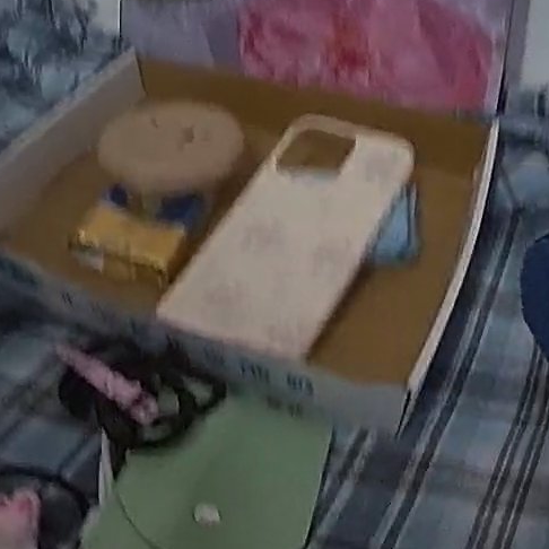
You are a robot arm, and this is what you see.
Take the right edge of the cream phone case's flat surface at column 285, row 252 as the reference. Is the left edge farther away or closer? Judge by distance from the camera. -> Farther away.
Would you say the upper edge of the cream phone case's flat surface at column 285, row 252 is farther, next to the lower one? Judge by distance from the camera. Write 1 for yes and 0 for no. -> 1
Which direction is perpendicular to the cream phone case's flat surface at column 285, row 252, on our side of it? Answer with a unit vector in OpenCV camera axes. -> (-0.15, -0.53, -0.83)
